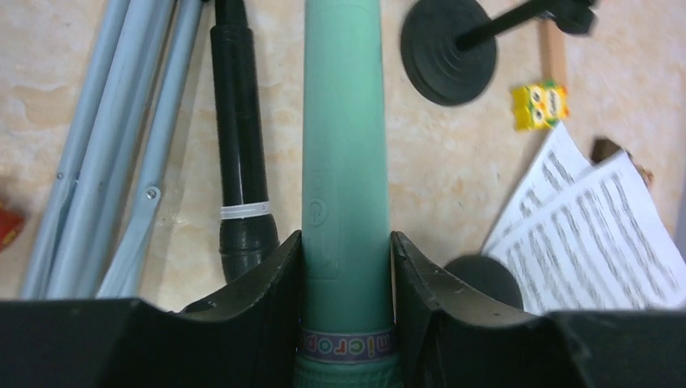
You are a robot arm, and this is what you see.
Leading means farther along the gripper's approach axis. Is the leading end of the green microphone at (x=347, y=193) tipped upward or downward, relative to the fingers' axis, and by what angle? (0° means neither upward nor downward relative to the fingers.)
Upward by 33 degrees.

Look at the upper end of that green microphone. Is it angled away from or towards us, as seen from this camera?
Away from us.

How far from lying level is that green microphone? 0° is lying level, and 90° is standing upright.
9 degrees.

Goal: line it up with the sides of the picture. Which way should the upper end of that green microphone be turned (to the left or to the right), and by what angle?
Turn it to the right by 1 degree.

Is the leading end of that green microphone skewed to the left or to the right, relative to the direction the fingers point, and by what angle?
To the left by 1 degree.

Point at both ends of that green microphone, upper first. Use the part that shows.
(x=344, y=0) and (x=350, y=387)

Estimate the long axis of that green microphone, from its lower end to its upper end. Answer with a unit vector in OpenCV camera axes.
x=-0.01, y=-0.99, z=0.12

